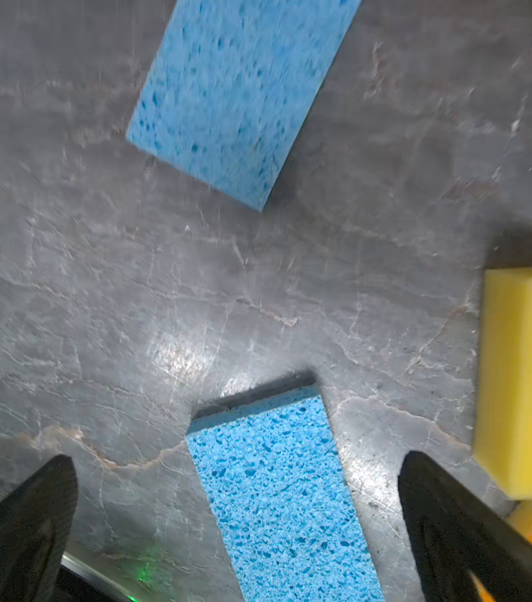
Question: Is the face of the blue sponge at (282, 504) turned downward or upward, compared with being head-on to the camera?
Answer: down

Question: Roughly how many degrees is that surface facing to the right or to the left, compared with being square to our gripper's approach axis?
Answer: 6 deg left

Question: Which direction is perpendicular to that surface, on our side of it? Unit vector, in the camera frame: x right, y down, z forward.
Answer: x=0.00, y=0.19, z=-0.98

